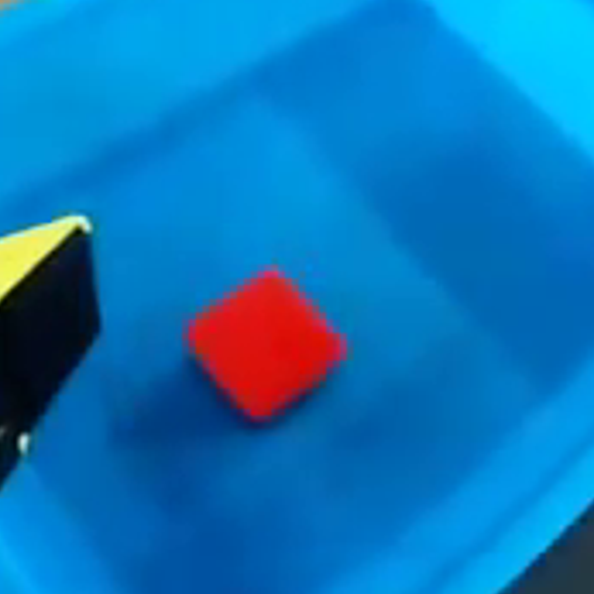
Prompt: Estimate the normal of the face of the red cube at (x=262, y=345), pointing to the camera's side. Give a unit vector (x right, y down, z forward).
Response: [0.08, -0.27, -0.96]

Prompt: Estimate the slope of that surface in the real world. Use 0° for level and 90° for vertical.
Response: 2°

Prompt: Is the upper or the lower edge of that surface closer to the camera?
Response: lower

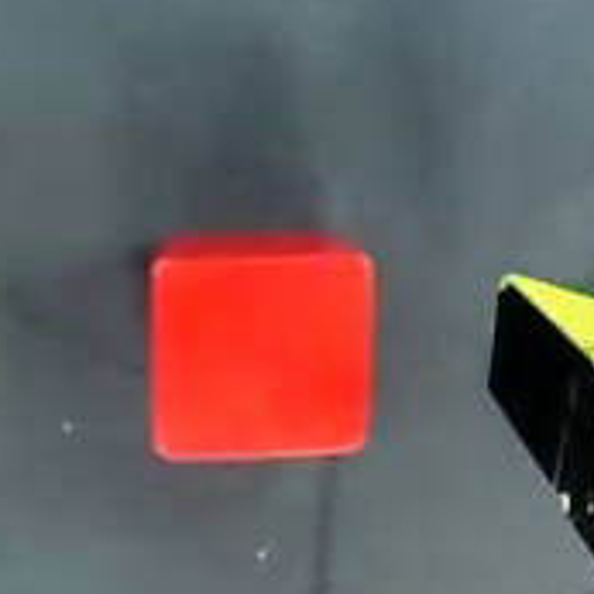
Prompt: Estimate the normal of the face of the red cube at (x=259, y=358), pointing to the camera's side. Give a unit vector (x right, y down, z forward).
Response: [0.17, 0.19, -0.97]

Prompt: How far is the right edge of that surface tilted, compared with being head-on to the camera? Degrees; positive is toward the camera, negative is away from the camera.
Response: -7

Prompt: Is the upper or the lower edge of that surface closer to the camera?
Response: upper

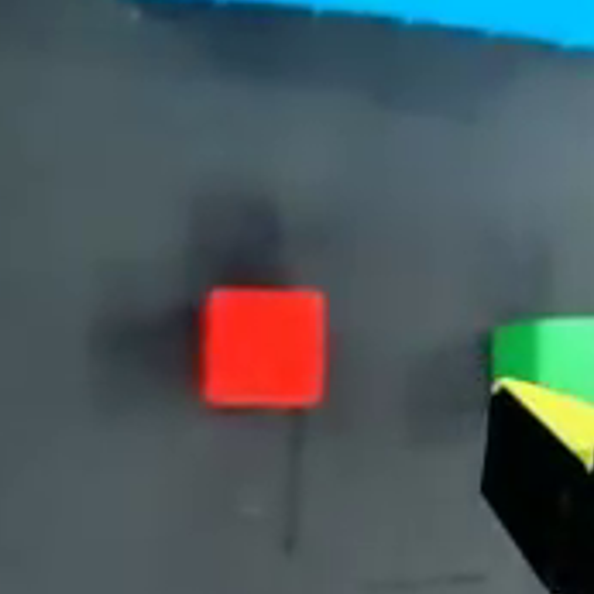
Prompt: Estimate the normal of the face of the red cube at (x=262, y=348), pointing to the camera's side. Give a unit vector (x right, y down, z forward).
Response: [0.24, -0.10, -0.97]

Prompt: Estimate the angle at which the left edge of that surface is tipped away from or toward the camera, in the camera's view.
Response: 11° toward

